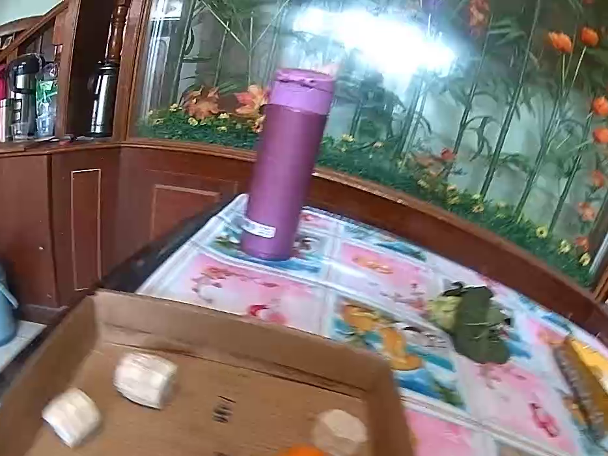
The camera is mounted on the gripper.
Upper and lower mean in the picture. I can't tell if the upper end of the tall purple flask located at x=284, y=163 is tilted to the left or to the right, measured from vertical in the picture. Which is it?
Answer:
To the right
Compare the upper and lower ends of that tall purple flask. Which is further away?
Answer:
The lower end
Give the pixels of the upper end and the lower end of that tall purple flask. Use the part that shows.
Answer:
x=302, y=68 and x=266, y=260
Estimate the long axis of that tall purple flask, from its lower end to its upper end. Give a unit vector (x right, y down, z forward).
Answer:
x=0.21, y=-0.94, z=-0.28
